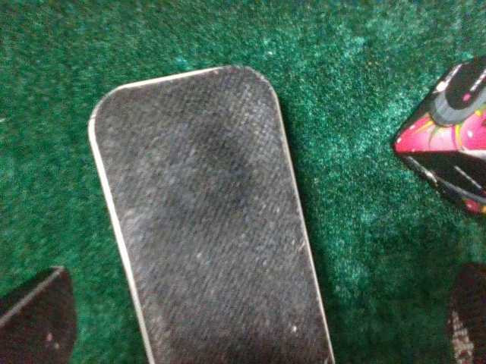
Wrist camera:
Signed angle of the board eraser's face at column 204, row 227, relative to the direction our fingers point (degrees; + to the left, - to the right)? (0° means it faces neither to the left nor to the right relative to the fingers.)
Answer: -6
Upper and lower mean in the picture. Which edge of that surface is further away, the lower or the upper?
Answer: lower
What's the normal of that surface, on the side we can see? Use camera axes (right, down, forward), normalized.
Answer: (0.10, 0.08, -0.99)
